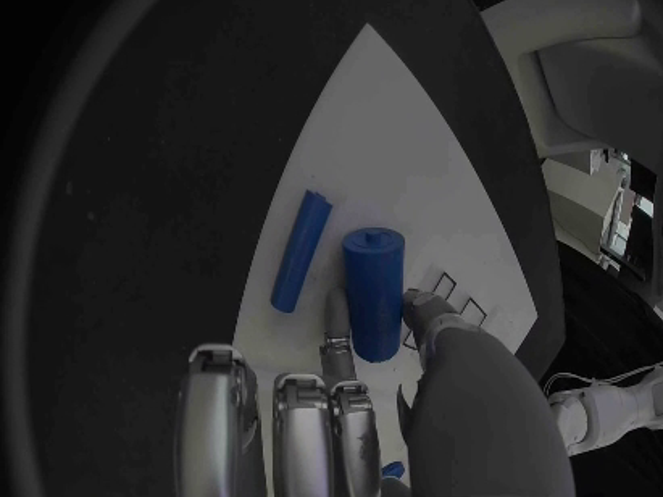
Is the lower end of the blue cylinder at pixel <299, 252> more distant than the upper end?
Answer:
Yes
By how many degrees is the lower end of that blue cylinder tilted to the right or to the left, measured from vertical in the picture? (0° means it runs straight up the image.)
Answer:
Left by 19°
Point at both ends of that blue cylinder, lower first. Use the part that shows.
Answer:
<281, 311> and <320, 195>
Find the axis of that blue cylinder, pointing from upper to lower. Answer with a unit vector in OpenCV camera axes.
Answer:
x=-0.42, y=0.89, z=0.15
